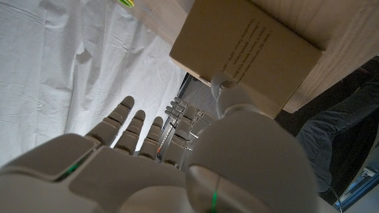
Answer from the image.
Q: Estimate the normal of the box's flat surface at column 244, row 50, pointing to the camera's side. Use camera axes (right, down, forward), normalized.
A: x=0.05, y=0.16, z=-0.99
